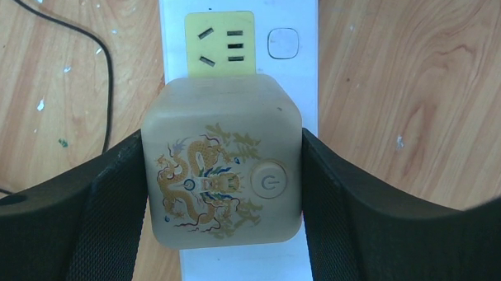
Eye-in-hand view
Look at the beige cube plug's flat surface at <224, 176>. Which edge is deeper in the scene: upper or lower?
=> lower
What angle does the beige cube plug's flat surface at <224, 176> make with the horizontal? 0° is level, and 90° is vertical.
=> 2°
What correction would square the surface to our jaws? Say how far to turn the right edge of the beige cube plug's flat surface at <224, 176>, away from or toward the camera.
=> turn it 3° toward the camera
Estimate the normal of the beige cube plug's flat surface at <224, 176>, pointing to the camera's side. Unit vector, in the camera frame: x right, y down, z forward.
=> [0.08, 0.34, -0.94]
